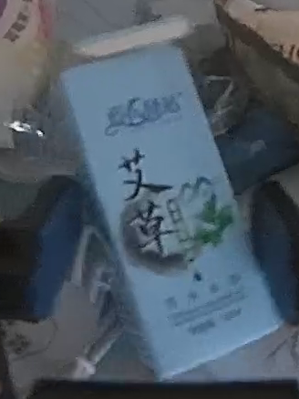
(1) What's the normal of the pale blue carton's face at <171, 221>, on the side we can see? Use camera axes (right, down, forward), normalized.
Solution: (0.20, -0.11, -0.97)
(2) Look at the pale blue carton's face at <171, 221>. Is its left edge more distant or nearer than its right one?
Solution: Nearer
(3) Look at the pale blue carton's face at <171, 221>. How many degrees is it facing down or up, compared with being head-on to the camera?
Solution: 5° up
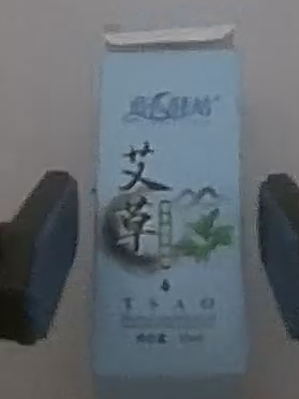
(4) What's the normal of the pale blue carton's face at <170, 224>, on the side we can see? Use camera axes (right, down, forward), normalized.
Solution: (-0.09, -0.23, -0.97)
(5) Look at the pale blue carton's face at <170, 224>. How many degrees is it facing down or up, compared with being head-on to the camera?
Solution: 12° up
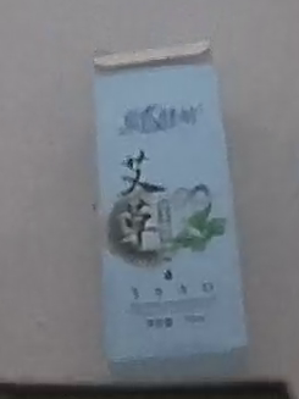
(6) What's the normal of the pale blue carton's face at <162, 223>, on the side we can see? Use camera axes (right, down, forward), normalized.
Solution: (-0.11, -0.29, -0.95)
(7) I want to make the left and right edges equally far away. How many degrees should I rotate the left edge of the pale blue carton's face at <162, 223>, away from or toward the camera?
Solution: Turn it 6° toward the camera
